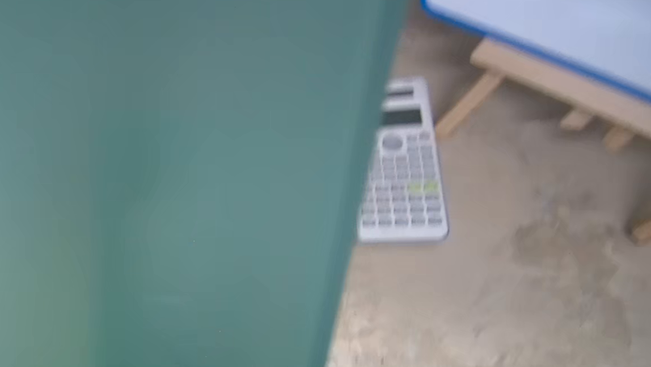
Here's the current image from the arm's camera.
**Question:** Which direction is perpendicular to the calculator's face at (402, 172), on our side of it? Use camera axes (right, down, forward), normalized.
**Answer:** (0.26, -0.51, -0.82)

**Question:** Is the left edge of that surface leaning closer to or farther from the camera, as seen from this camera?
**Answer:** Closer to the camera

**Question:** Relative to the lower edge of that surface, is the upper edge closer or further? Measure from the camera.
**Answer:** Further

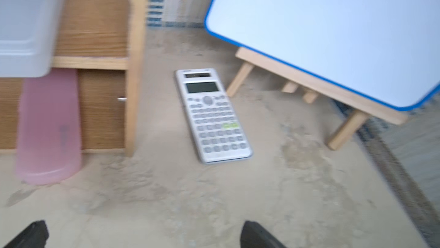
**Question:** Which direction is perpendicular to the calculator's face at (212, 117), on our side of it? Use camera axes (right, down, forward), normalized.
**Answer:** (0.39, -0.52, -0.76)

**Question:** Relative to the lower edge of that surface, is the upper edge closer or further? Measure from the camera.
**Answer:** Further

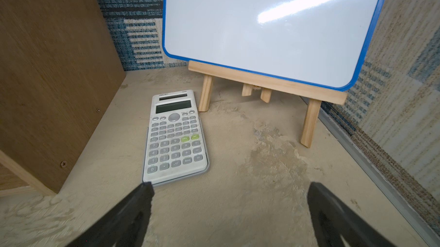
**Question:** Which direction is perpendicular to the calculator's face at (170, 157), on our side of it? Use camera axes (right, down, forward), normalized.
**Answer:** (-0.01, -0.70, -0.71)

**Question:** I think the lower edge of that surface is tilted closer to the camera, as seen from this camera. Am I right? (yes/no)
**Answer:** Yes

